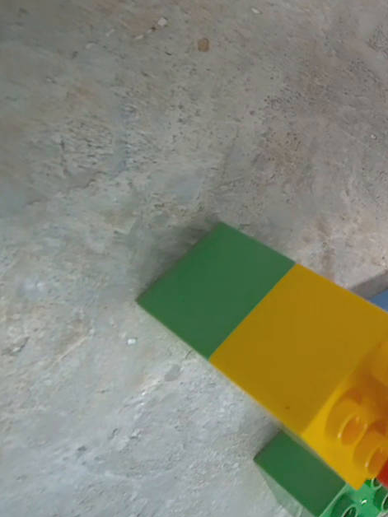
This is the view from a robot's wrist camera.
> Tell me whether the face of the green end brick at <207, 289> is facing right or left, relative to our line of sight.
left
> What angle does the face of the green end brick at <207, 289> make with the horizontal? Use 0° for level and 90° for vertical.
89°
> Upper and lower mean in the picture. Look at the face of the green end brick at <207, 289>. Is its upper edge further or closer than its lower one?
further
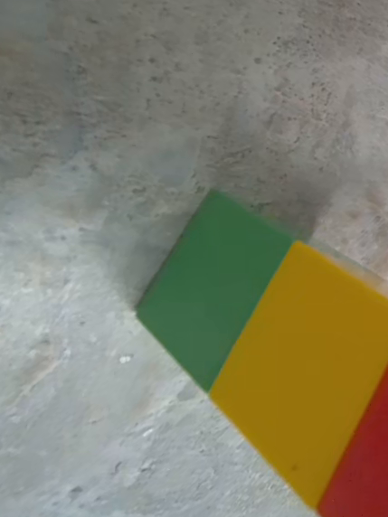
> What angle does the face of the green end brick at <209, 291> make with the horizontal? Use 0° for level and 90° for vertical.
85°
